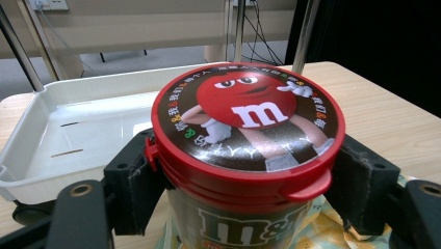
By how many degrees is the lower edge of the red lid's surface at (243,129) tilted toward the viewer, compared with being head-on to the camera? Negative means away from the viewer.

49

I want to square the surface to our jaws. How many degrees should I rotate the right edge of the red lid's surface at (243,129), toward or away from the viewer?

turn it 1 deg toward the viewer

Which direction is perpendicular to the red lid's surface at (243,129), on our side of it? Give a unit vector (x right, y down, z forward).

(0.01, -0.76, -0.65)

